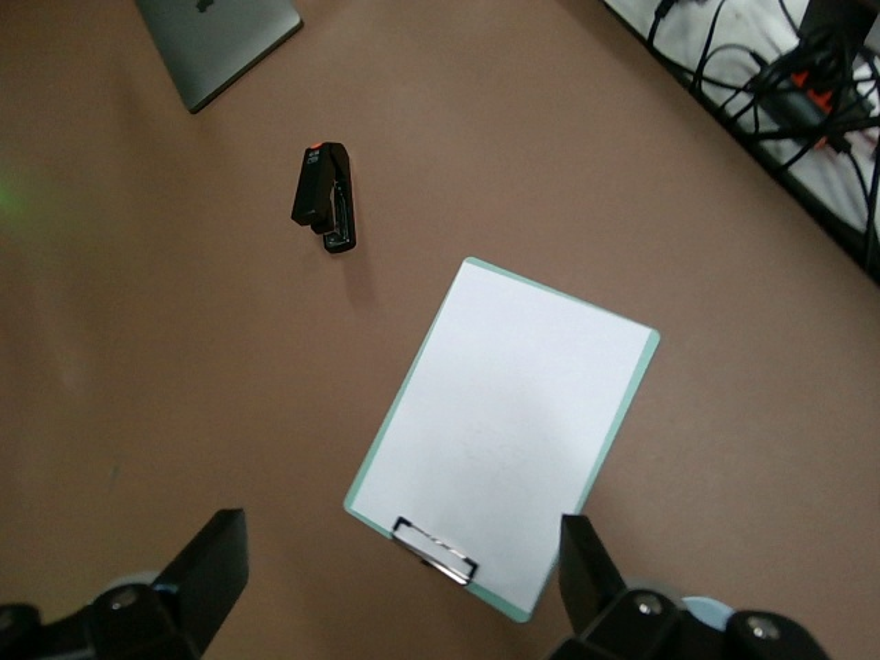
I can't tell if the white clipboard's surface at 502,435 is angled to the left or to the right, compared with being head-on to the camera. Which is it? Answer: To the left
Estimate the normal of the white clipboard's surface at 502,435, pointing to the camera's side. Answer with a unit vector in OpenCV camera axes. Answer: (-0.30, -0.22, -0.93)
